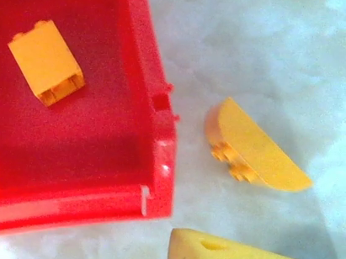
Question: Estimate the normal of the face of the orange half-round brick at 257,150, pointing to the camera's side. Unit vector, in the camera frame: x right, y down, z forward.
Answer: (0.15, -0.11, -0.98)

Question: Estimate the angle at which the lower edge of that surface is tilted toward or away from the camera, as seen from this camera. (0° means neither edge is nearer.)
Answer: toward by 3 deg

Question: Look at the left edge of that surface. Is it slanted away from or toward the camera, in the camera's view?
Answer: toward

